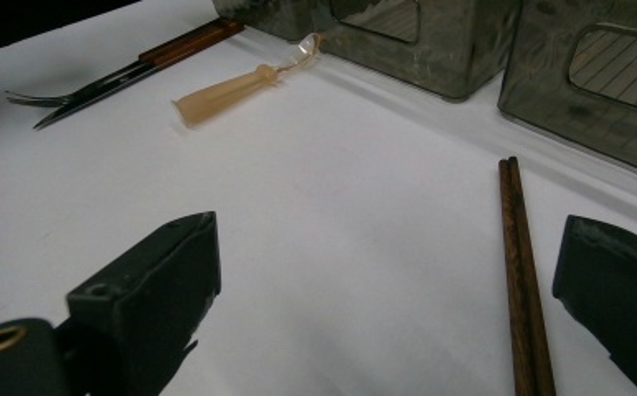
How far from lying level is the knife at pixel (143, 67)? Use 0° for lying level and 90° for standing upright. 1°
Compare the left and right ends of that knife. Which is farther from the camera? Right
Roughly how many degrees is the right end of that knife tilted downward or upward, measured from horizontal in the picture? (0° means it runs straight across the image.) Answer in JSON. {"direction": "up", "degrees": 27}
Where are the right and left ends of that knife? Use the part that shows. (240, 18) and (31, 123)
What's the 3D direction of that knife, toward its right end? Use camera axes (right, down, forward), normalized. (0.72, -0.61, 0.33)
